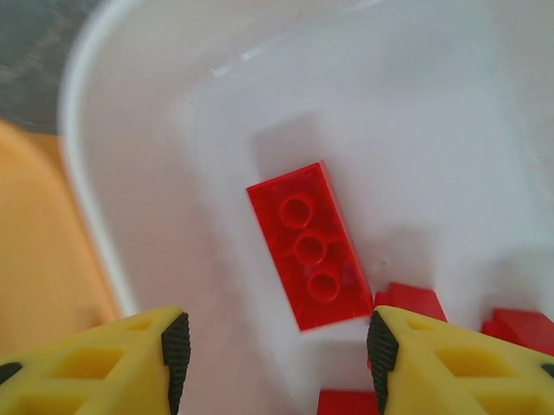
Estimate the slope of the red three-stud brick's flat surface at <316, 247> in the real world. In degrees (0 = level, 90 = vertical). 5 deg
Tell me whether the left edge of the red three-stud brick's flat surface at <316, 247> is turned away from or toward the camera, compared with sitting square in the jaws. Away
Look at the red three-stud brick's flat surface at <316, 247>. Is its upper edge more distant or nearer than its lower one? Nearer
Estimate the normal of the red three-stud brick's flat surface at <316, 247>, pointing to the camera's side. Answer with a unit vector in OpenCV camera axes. [-0.17, 0.13, -0.98]
